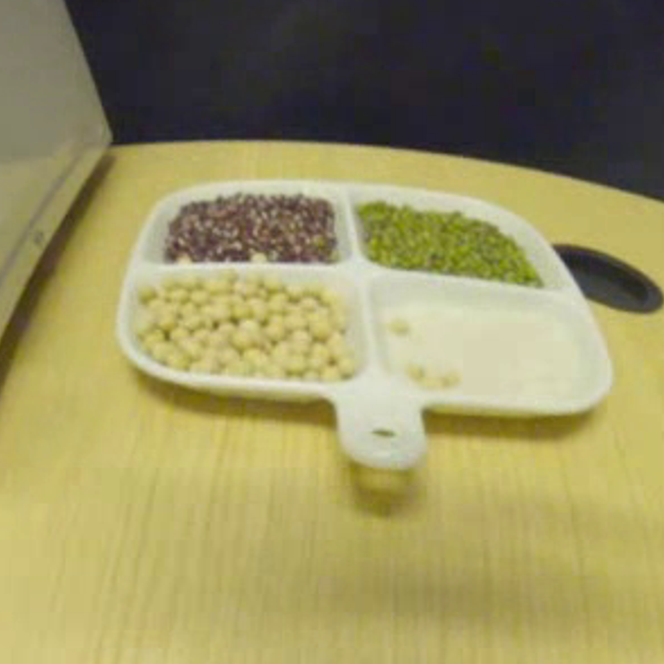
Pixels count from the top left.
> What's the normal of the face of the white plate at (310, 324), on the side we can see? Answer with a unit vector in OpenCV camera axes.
x=0.03, y=-0.80, z=-0.61
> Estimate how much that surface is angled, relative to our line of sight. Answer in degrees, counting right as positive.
0
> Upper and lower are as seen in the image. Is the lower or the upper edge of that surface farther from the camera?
Upper
